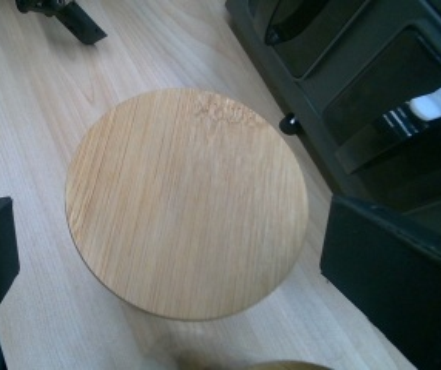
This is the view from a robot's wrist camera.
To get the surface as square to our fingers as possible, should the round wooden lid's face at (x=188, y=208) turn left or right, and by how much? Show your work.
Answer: Normal (right, down, forward): x=0.26, y=-0.36, z=-0.90
Fingers: x=-0.23, y=-0.31, z=0.92
Result: turn it 2 deg left
